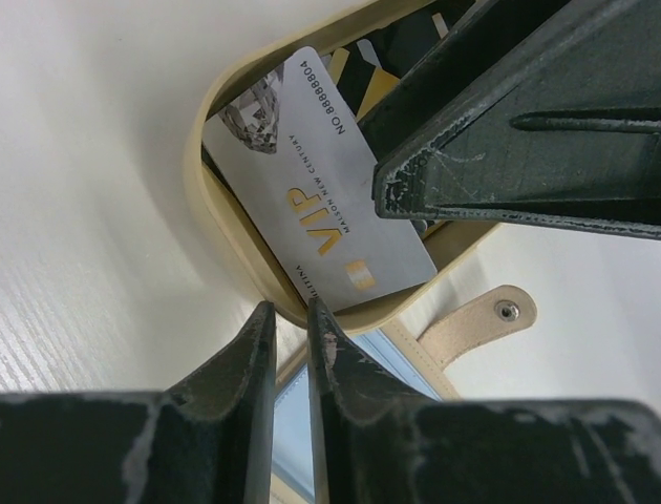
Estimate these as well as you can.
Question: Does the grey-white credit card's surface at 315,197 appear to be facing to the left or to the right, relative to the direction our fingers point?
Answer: left

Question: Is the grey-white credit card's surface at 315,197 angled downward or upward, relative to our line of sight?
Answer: down

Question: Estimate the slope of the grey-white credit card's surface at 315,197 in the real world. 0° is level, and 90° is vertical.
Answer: 50 degrees

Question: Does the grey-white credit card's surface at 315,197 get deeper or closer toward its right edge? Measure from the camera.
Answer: closer

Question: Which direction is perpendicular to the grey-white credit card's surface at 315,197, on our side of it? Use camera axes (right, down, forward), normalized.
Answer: (-0.34, 0.36, -0.87)

